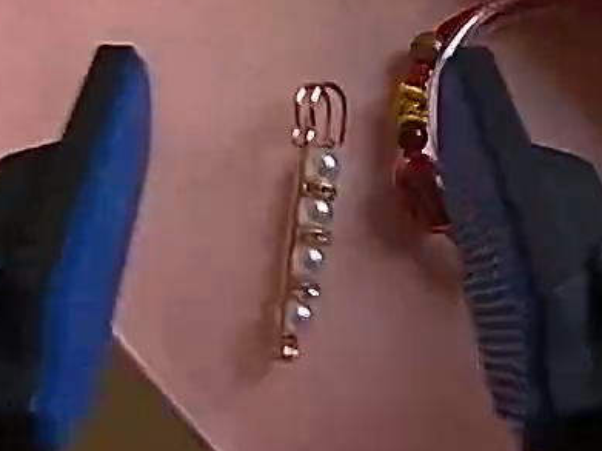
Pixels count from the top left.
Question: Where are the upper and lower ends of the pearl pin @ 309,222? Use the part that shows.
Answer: 328,82 and 290,361

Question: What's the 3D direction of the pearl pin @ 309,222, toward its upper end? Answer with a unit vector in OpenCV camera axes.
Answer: x=0.13, y=-0.98, z=0.15

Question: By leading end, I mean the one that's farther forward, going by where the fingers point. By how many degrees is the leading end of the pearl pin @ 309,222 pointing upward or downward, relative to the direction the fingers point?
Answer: Upward by 43 deg.

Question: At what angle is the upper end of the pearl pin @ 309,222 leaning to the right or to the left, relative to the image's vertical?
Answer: To the right by 8 deg.

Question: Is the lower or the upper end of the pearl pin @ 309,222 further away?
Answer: The upper end.

